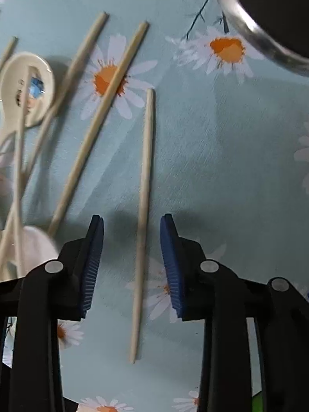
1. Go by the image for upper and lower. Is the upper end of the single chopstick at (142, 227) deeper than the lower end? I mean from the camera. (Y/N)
N
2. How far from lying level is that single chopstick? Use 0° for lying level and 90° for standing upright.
1 degree
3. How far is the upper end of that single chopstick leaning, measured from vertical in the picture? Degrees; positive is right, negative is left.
4
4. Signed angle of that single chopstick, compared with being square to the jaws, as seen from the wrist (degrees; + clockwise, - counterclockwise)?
3
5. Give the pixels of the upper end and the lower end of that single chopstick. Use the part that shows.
(149, 88) and (132, 363)
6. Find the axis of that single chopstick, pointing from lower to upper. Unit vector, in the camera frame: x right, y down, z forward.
(0.06, -0.97, -0.22)
